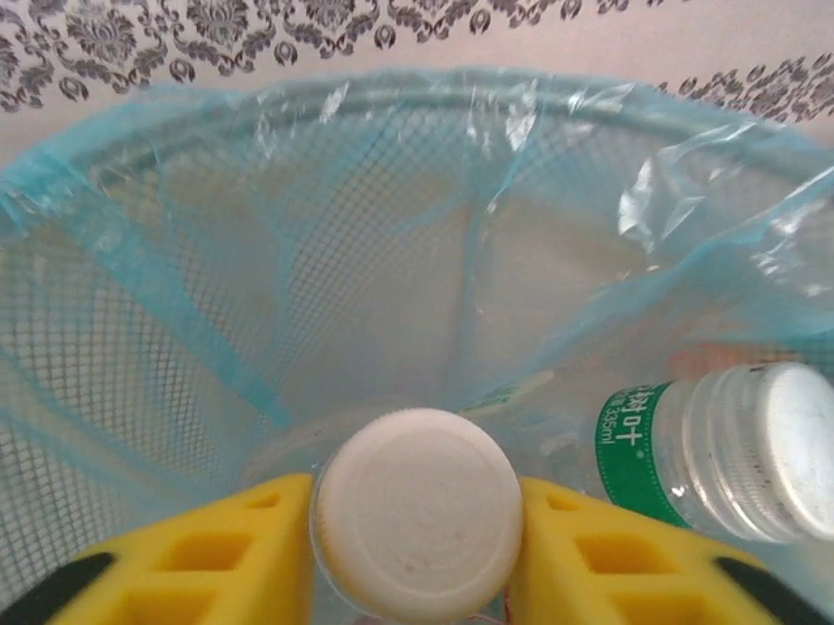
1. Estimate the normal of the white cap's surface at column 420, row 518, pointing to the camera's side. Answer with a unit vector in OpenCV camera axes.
[0.10, -0.33, -0.94]
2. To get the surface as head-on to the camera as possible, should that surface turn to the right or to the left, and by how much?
Turn it left by 6 degrees.
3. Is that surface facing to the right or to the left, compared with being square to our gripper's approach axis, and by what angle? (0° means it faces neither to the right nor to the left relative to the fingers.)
Right by 7 degrees.
